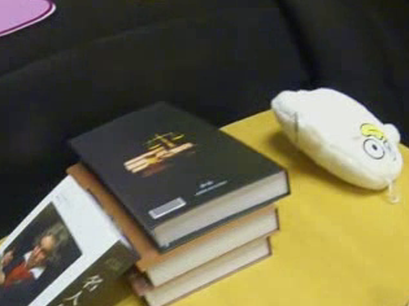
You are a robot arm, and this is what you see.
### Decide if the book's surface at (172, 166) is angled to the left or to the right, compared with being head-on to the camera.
left

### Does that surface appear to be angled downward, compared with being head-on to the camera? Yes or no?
no

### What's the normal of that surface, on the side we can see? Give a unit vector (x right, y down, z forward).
(-0.21, -0.83, -0.51)

